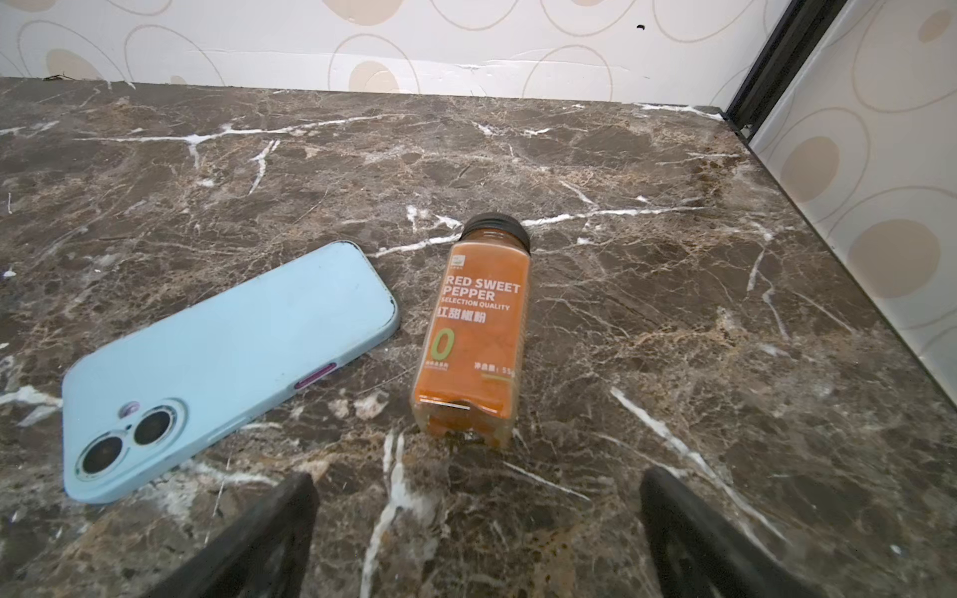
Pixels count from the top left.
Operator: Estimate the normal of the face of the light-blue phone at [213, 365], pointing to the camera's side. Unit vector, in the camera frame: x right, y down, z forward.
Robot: (0.03, -0.59, -0.80)
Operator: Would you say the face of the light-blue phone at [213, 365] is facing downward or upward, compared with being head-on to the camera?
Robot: Up
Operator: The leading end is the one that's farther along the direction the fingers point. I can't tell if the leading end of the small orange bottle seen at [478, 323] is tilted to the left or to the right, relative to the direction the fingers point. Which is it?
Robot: Right
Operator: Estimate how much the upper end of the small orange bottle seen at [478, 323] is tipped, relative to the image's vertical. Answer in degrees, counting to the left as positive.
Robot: -10
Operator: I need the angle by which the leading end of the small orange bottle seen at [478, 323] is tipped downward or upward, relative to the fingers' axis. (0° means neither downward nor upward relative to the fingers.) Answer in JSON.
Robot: {"direction": "up", "degrees": 28}
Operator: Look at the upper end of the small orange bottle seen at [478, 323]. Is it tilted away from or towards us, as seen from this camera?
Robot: Away
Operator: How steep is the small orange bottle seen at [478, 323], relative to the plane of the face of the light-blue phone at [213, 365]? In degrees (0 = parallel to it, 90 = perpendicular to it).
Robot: 2°
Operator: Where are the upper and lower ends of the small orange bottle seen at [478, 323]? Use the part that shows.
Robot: [498, 212] and [457, 440]
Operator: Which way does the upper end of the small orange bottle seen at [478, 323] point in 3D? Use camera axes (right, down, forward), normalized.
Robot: (0.17, -0.81, 0.56)
